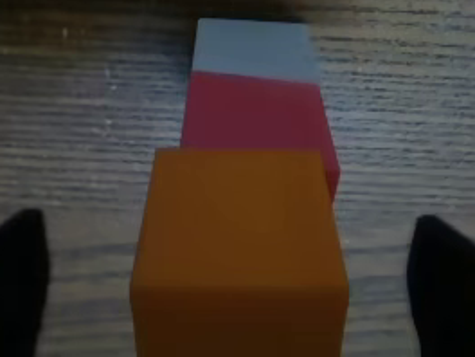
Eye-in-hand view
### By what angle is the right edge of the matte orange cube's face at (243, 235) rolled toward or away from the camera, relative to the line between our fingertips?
1° away from the camera

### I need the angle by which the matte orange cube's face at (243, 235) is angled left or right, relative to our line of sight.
2° right

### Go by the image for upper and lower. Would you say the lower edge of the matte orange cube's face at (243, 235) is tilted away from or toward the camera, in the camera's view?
Toward the camera

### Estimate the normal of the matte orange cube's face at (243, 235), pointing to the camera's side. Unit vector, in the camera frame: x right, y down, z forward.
(0.02, -0.74, -0.68)

